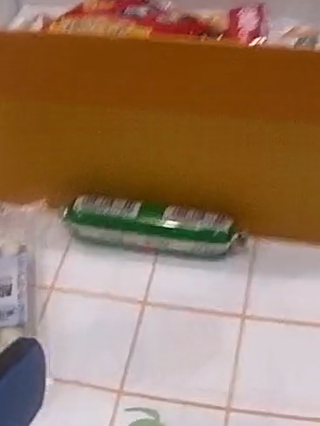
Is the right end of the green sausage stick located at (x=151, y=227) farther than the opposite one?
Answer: Nope.
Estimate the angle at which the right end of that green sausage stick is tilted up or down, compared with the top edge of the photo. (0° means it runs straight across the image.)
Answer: Down by 8 deg.
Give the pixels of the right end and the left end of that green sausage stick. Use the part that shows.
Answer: (x=239, y=240) and (x=62, y=214)
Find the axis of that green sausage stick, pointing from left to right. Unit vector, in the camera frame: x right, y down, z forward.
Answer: x=0.98, y=0.14, z=-0.16
